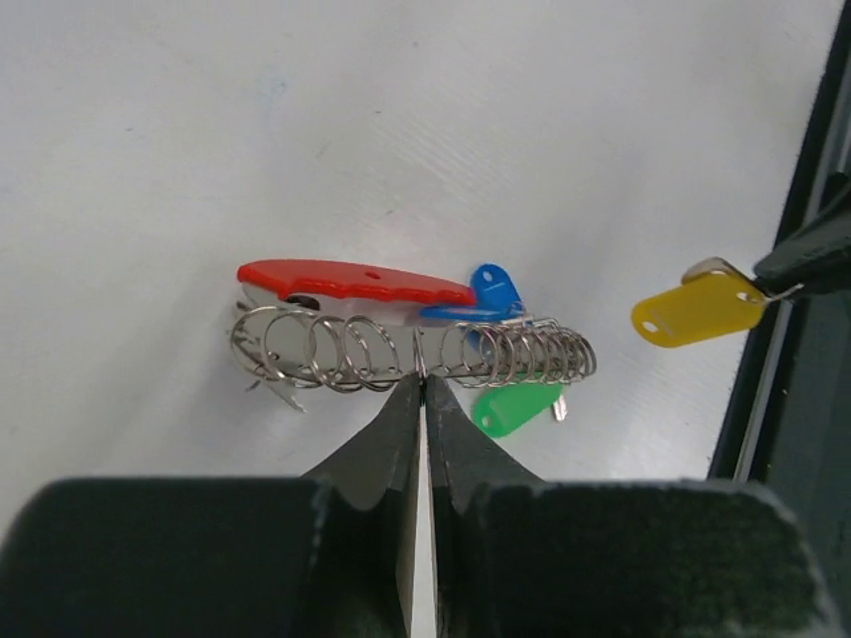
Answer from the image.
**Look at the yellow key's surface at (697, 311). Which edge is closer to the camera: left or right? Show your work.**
Normal (right, down, forward): [-0.65, 0.57, -0.50]
Result: Right.

